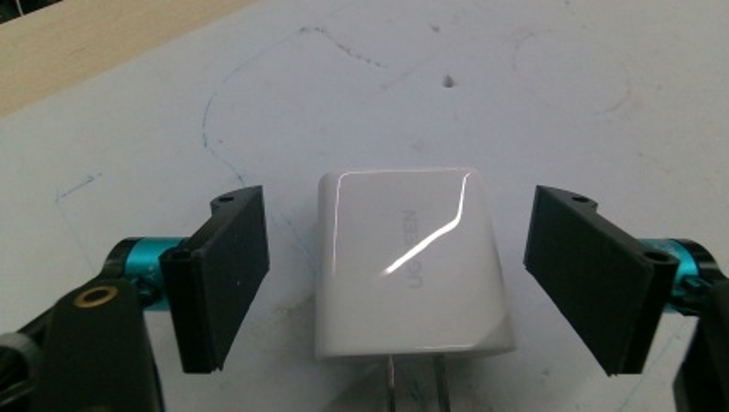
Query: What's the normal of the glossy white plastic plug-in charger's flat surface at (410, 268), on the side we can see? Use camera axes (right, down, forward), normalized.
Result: (0.02, -0.47, -0.88)
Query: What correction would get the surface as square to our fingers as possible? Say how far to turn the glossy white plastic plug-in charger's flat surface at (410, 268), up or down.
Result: turn it down by 46 degrees
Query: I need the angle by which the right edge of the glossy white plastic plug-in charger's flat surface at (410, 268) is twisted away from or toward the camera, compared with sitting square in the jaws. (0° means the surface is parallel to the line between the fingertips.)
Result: away from the camera by 1 degree
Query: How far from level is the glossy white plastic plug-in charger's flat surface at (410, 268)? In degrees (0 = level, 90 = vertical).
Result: 1 degree
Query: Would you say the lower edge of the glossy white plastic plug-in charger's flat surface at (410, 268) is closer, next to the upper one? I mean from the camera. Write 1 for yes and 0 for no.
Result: 1
